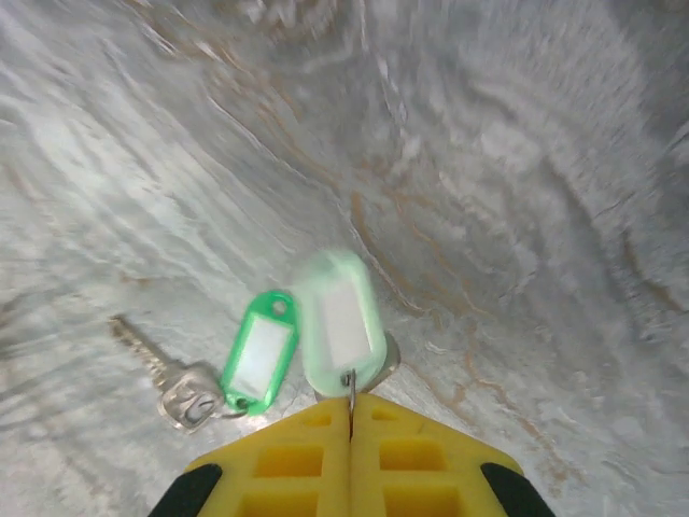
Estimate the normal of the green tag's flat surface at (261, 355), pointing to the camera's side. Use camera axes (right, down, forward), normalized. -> x=-0.03, y=0.01, z=-1.00
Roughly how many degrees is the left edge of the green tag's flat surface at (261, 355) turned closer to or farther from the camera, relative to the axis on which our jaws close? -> Farther from the camera by 1 degree.
